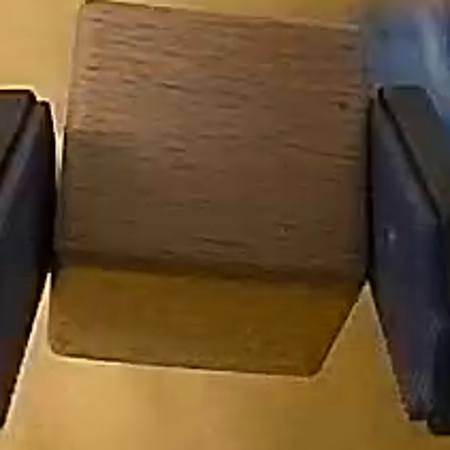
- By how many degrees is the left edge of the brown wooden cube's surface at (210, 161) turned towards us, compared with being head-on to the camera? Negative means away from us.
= 6
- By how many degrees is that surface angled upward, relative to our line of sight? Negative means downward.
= 27
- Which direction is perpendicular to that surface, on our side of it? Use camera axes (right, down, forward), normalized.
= (0.10, -0.41, -0.91)
